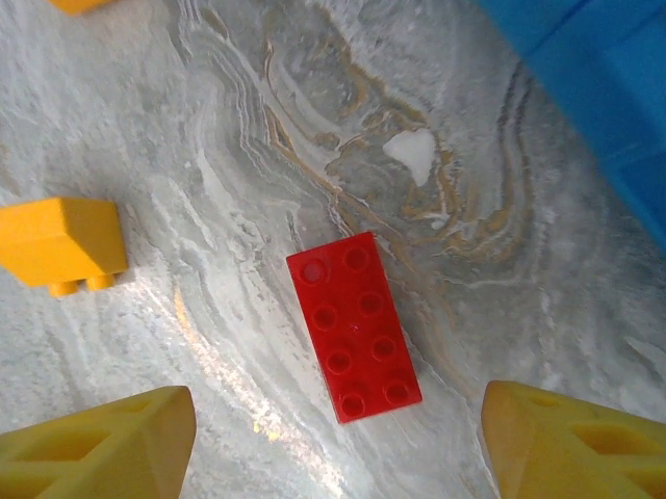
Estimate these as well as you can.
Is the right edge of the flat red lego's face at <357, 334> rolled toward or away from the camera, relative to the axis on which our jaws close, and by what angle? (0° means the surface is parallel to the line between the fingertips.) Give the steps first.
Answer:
Normal (right, down, forward): (-0.04, 0.05, -1.00)
Line between the fingertips: (1.00, -0.02, -0.01)
Result: 2° toward
